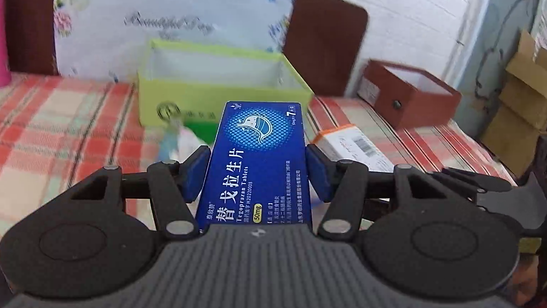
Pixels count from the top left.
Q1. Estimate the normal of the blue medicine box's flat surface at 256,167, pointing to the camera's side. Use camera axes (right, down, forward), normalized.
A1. (0.03, -0.68, -0.73)

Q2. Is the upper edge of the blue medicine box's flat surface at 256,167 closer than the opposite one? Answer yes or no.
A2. No.

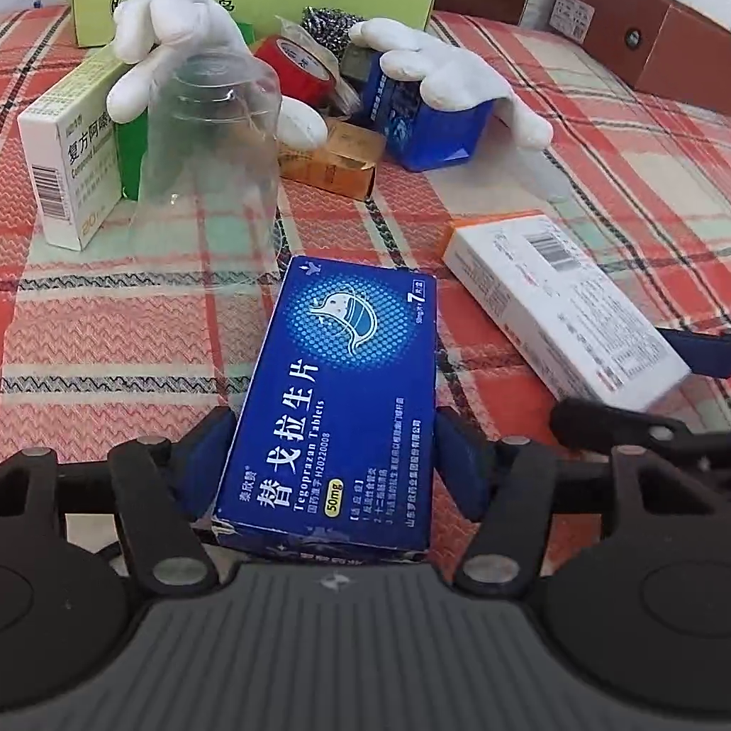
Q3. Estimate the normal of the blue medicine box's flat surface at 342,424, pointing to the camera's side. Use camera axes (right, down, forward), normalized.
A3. (0.11, -0.62, -0.78)

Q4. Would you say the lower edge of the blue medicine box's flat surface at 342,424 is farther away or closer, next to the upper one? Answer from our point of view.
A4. Closer.

